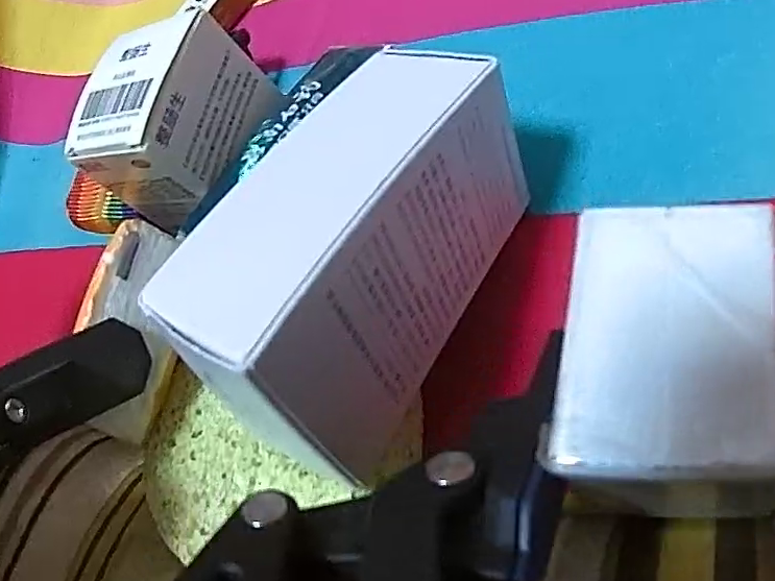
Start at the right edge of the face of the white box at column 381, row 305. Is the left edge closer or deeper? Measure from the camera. closer
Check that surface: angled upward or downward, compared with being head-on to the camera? down
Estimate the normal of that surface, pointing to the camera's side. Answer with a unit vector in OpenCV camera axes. [0.75, 0.20, -0.63]
